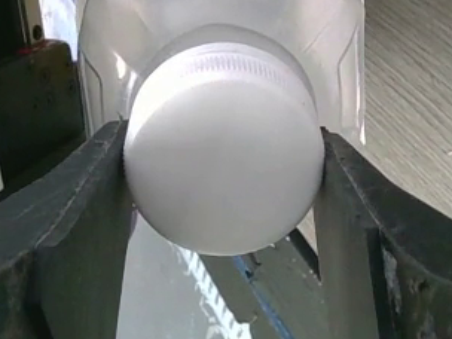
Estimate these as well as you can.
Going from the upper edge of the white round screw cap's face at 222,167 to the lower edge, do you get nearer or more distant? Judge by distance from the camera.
more distant
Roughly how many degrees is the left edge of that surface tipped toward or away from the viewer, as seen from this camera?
2 degrees away
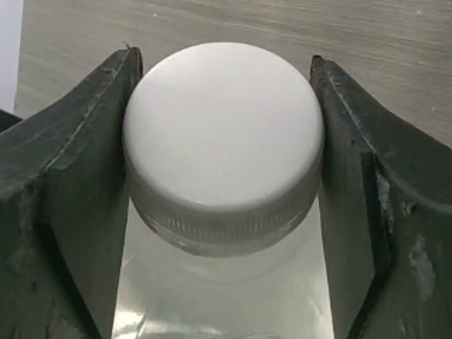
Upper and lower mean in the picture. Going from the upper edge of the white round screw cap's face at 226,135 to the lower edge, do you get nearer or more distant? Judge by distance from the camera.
nearer
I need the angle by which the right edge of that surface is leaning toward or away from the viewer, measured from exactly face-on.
2 degrees toward
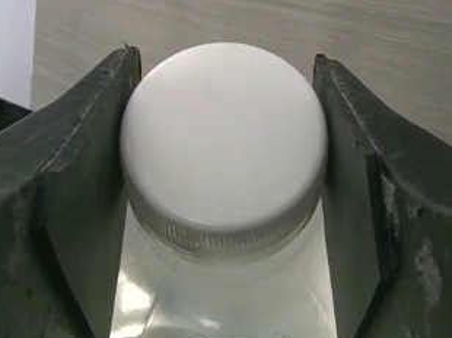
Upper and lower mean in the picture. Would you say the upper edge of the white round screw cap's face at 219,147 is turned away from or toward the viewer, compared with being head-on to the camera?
away
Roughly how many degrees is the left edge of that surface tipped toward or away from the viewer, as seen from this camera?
4 degrees away
